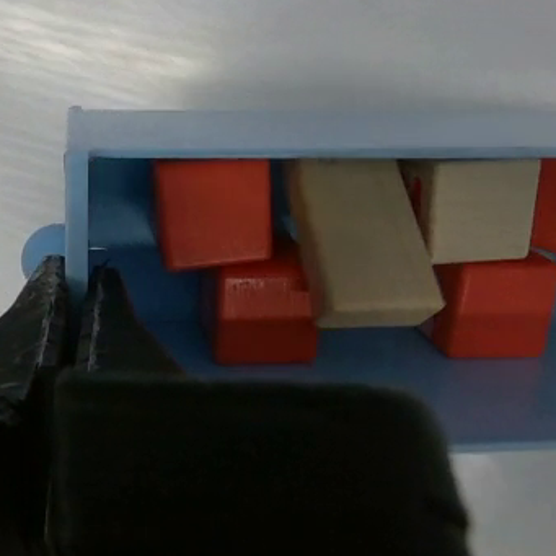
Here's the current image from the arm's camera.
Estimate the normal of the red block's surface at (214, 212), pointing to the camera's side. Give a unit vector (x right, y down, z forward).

[0.27, 0.28, -0.92]

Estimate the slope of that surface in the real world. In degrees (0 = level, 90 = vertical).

11°

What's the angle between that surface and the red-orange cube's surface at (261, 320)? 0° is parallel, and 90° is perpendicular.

4°

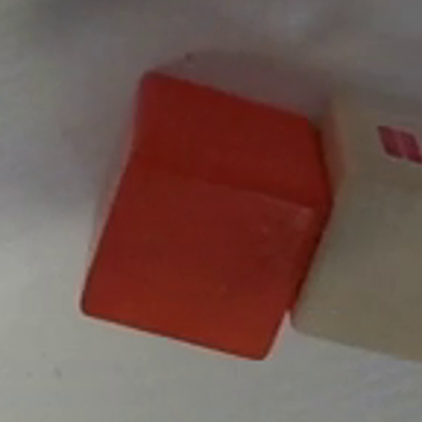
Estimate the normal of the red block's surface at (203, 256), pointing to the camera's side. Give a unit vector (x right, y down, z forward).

[-0.04, 0.48, -0.88]

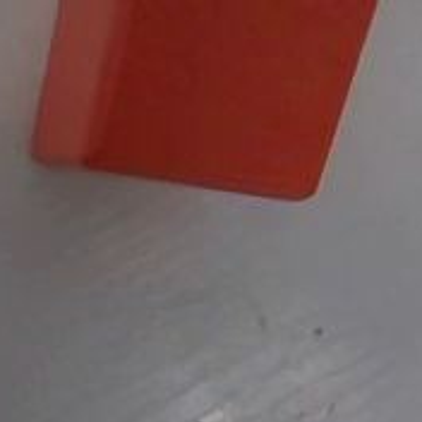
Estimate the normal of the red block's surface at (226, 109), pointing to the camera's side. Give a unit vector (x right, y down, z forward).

[0.36, 0.11, -0.93]

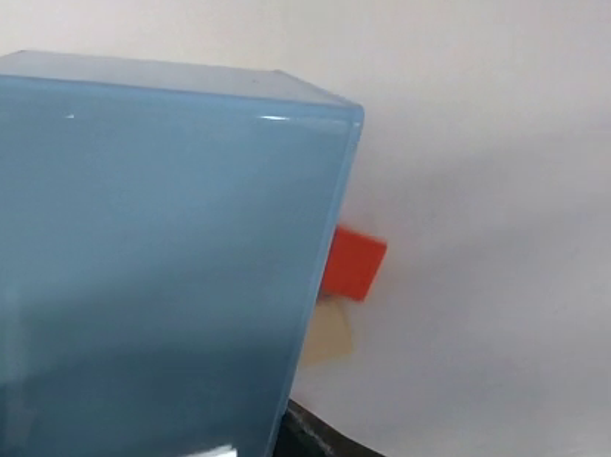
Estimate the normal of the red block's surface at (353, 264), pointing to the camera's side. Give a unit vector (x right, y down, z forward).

[0.04, -0.10, -0.99]

